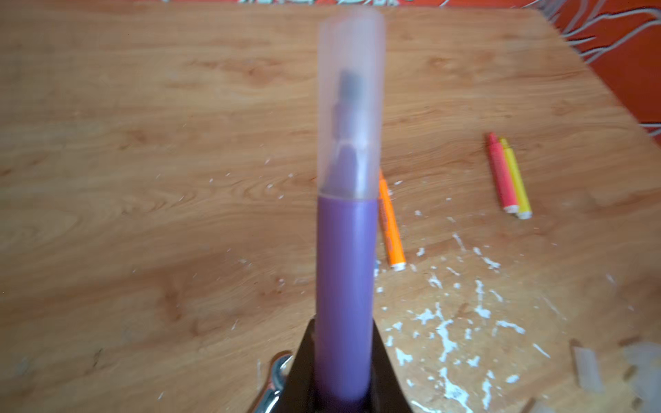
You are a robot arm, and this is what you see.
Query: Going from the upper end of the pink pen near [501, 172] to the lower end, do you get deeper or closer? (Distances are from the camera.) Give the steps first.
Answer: Ends: lower [512, 213]; upper [491, 132]
Axis, upper to lower (right, down, forward): (-0.09, 0.91, -0.41)
Result: closer
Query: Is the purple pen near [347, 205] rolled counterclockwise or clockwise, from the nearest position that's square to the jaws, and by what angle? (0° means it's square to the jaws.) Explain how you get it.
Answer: Ends: upper [353, 7]; lower [341, 412]
Axis, lower to upper (right, down, forward): (0.02, -0.98, -0.18)
Fingers: (0.01, -0.48, 0.88)
Result: 1° clockwise
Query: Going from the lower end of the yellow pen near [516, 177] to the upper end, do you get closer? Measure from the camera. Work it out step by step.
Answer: Ends: upper [504, 136]; lower [528, 219]
Axis, lower to upper (right, down, forward): (0.08, -0.91, 0.41)
Result: no
